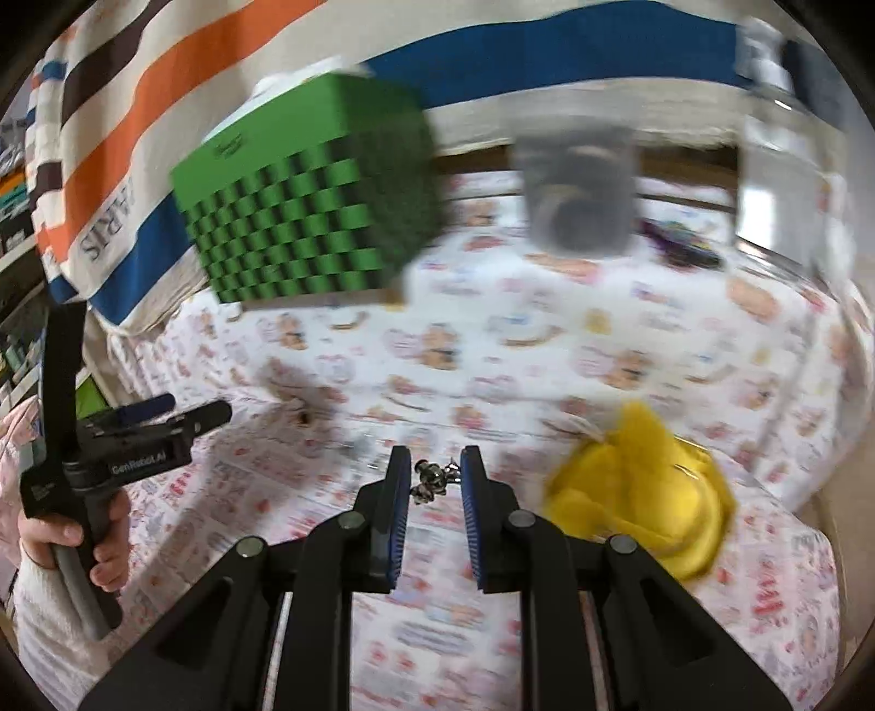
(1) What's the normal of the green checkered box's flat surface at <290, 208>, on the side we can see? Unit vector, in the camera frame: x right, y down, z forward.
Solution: [-0.28, 0.61, -0.74]
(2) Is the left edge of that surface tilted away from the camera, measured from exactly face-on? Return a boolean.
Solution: True
